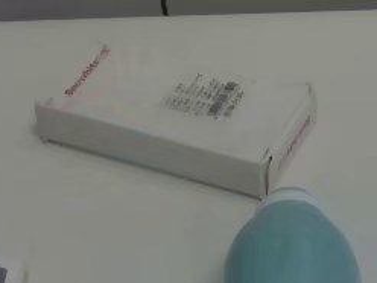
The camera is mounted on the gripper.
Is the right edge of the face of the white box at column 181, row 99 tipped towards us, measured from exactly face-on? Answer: Yes.
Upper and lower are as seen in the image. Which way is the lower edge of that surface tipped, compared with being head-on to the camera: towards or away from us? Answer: Towards us.
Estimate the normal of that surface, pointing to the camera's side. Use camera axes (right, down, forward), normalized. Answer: (-0.13, -0.75, -0.65)
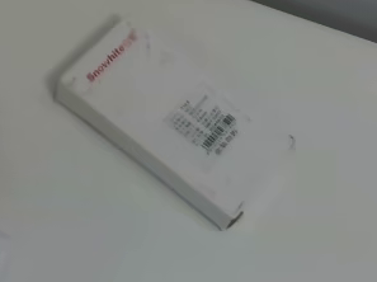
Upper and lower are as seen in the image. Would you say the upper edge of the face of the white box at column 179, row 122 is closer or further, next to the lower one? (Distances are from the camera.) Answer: Further.
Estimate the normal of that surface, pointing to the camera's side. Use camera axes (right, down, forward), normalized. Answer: (0.16, -0.39, -0.91)
